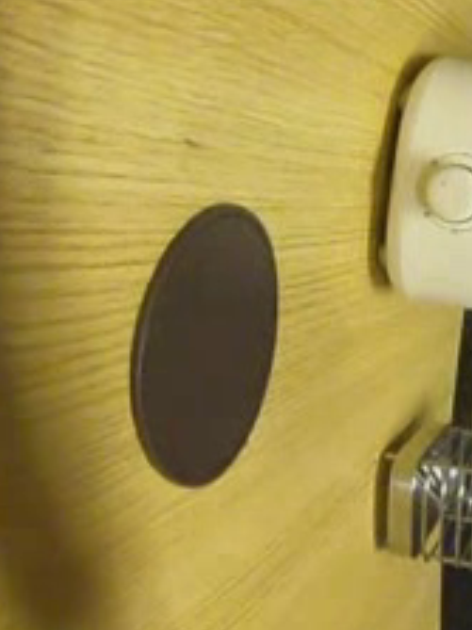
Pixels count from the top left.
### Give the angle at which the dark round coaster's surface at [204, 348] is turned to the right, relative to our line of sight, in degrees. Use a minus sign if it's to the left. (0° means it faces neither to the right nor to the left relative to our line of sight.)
62

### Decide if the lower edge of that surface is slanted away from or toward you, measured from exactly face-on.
Away from me

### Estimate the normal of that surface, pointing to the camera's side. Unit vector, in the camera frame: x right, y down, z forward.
x=0.89, y=0.15, z=-0.44

